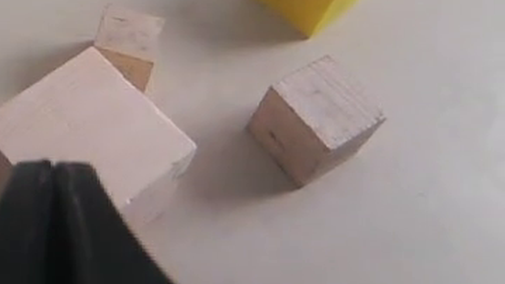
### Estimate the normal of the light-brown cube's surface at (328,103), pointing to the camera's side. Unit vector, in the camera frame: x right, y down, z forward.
x=0.32, y=-0.50, z=-0.80

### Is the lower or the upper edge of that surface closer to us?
lower

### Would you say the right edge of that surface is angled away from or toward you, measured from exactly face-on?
away

